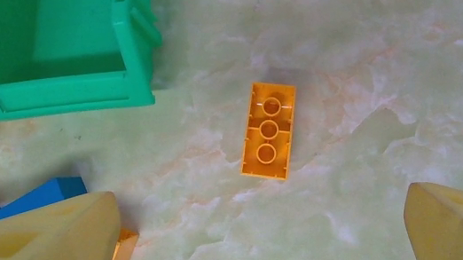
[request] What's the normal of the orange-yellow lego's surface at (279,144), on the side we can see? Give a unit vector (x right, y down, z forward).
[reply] (-0.14, -0.16, -0.98)
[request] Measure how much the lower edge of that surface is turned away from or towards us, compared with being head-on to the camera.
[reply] Towards us by 7 degrees.
